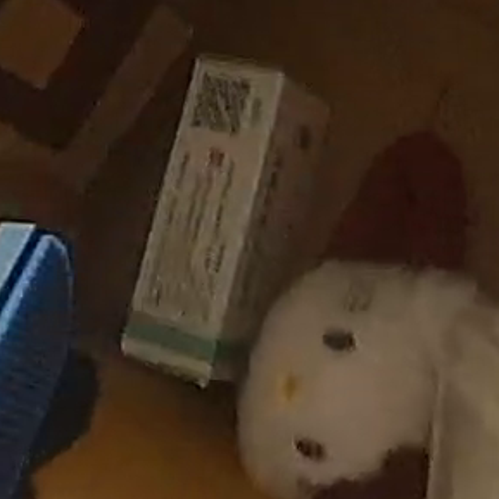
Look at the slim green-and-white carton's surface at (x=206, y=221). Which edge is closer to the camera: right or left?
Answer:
right
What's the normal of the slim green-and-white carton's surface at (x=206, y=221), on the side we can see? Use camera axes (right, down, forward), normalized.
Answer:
[-0.41, -0.14, -0.90]
